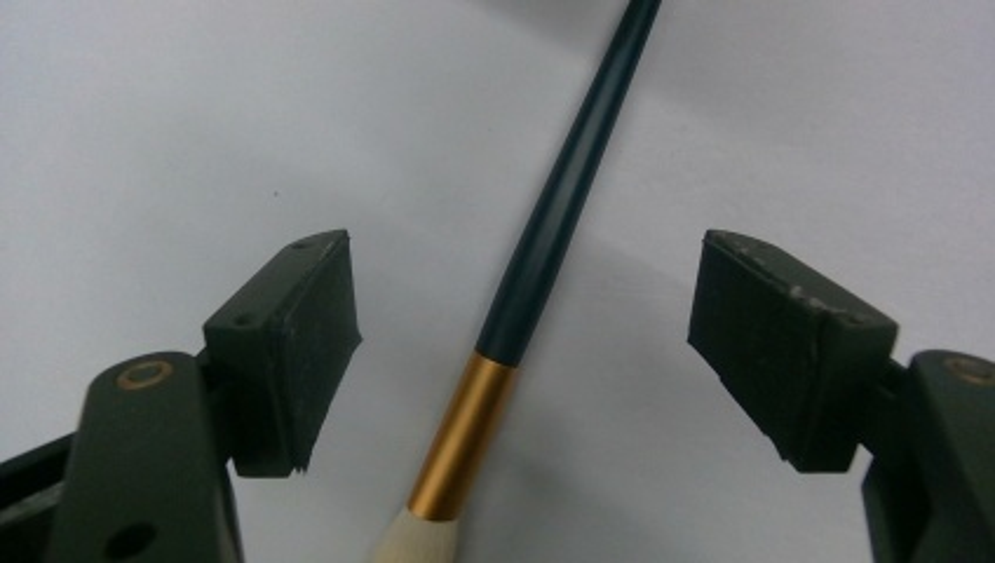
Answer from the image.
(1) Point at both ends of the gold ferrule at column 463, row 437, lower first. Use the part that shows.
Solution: column 428, row 521 and column 496, row 359
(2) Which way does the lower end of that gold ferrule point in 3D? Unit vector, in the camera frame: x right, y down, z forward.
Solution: x=-0.38, y=0.92, z=0.09
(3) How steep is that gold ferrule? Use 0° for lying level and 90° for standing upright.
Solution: 2°.
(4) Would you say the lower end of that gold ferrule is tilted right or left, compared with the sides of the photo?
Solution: Left.
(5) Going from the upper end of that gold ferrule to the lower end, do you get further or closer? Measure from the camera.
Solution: Further.
